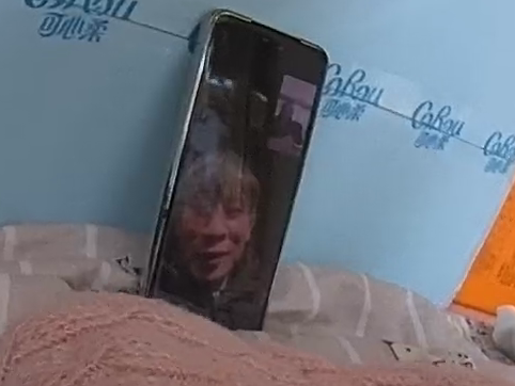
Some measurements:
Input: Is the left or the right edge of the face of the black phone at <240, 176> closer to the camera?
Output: the left edge
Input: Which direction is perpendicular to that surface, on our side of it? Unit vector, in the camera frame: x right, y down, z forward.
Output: x=0.57, y=0.12, z=-0.81
